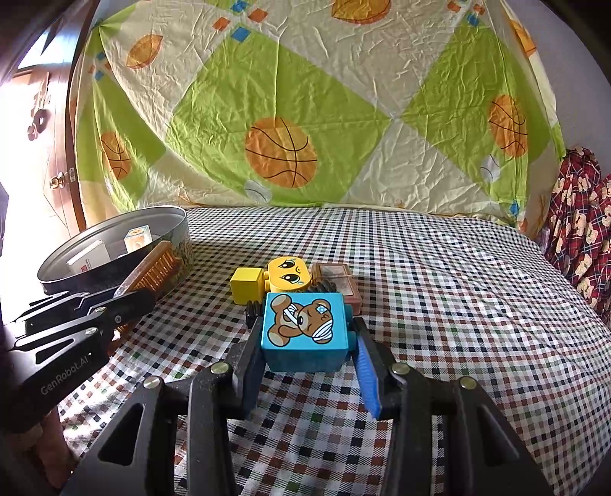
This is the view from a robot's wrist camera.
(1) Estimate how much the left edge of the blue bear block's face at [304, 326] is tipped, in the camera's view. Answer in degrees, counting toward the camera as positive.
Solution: -1
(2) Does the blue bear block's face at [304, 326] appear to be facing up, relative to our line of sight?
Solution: Yes
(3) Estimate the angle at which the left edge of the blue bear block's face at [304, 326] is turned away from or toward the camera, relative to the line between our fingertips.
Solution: Away from the camera by 1 deg
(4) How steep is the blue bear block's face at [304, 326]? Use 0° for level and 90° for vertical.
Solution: 14 deg
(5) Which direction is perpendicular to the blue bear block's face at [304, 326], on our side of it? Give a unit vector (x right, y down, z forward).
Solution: (-0.02, -0.77, -0.63)
